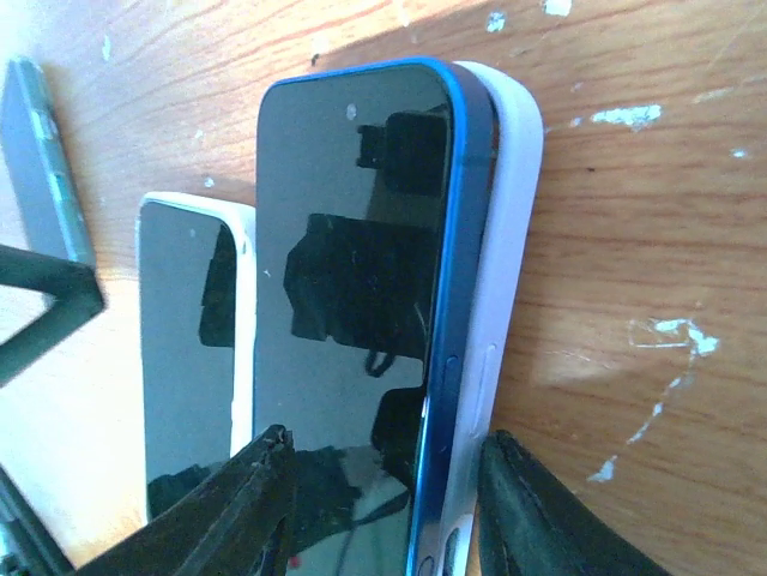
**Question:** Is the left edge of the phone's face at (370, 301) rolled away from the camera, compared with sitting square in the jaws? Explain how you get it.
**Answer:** Normal (right, down, forward): (-0.72, 0.10, -0.69)
Line between the fingertips: (1.00, -0.01, -0.02)
Result: yes

